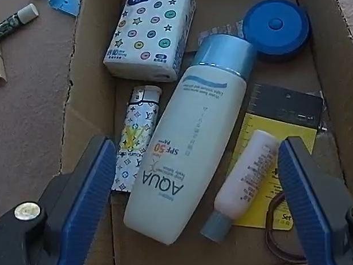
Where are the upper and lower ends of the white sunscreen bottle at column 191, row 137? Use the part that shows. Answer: column 233, row 35 and column 149, row 237
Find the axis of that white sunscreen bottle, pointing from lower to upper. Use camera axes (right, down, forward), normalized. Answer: [0.39, -0.89, 0.25]
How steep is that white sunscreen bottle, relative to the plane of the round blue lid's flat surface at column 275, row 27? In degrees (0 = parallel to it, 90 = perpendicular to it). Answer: 5 degrees
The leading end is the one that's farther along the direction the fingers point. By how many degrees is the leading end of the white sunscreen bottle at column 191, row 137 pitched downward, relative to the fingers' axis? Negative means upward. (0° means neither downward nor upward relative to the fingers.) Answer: -45
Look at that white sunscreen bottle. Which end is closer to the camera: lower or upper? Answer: The lower end
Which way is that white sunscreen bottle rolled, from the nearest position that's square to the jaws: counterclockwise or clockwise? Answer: Clockwise
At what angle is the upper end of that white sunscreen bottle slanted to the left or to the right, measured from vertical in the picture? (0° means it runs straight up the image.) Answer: 23 degrees to the right
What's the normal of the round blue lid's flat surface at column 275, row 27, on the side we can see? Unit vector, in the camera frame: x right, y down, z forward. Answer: [-0.27, -0.28, -0.92]
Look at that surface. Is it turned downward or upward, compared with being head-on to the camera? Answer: Upward
